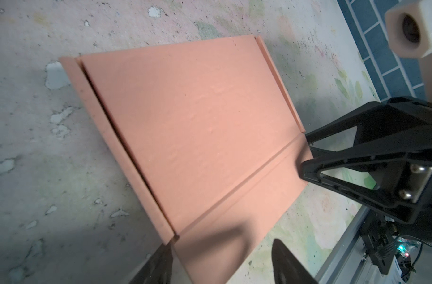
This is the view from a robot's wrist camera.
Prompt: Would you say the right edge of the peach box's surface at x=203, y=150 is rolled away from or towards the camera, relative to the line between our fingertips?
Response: away

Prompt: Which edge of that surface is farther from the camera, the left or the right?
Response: right

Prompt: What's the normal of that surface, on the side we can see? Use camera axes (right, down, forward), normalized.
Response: (0.44, -0.28, -0.85)

